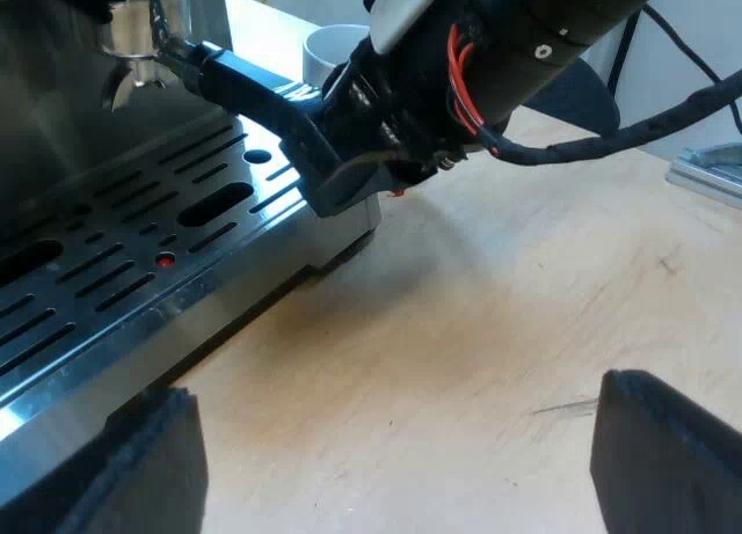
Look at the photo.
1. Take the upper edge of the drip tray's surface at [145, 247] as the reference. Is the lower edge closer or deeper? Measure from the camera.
closer
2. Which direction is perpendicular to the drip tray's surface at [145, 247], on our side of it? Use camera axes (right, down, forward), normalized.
(0.10, -0.75, -0.66)
